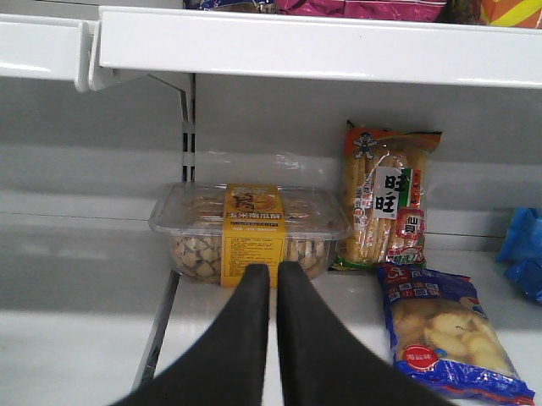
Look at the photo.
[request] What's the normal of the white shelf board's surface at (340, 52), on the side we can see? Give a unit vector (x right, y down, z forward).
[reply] (0.03, 0.26, -0.97)
